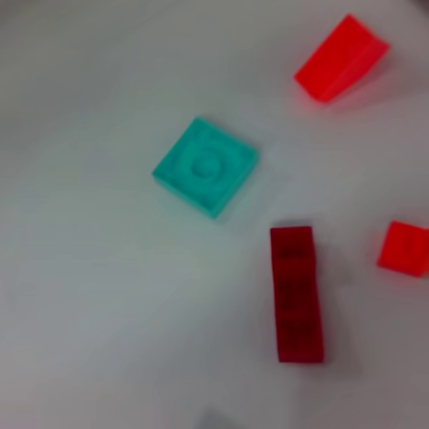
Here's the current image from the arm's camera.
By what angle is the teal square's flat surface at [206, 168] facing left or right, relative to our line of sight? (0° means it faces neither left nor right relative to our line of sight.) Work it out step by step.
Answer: Normal (right, down, forward): (-0.09, -0.30, -0.95)
Result: 6 degrees left.
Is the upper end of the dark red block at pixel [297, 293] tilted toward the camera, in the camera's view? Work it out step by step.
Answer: Ends: upper [293, 226]; lower [302, 363]
Axis, lower to upper (right, down, forward): (-0.01, -0.95, 0.31)
Result: Nope.
